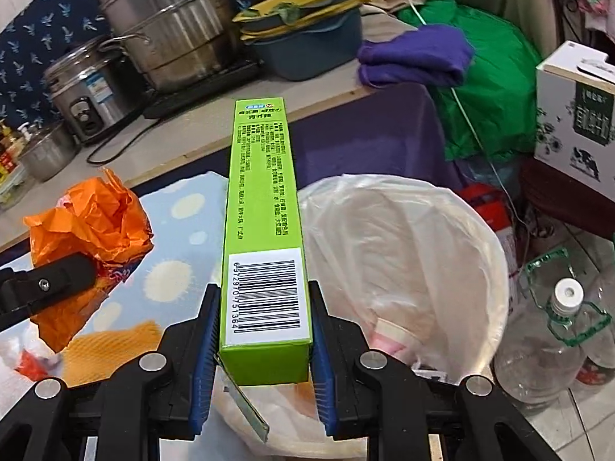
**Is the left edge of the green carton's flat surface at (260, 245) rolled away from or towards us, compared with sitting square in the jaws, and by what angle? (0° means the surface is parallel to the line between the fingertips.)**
Away from us by 6°.

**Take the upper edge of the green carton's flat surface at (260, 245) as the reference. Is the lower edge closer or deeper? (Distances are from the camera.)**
Closer.

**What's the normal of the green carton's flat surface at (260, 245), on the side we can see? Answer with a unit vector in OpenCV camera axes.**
(-0.01, -0.66, -0.75)

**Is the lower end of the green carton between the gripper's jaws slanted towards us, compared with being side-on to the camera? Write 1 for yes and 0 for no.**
1

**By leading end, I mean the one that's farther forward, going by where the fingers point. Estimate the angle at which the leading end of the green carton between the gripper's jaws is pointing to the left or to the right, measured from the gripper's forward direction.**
To the left by 1°.

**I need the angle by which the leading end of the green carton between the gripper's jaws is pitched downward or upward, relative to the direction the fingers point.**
Upward by 30°.

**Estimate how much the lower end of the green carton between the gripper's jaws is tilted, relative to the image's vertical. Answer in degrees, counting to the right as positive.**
1

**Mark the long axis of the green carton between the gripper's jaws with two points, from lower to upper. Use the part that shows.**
(266, 385) and (261, 98)

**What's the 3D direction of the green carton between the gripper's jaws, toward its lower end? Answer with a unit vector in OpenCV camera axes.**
(0.10, 0.74, -0.66)

